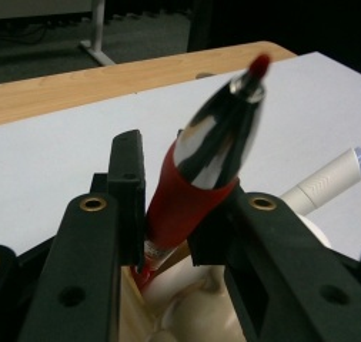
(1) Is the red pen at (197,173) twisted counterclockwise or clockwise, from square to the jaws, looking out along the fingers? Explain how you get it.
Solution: Ends: lower (134,284); upper (265,54)
Axis, upper to lower (right, down, forward): [-0.32, 0.64, 0.70]
Fingers: [-0.13, -0.30, 0.94]
Result: CW.
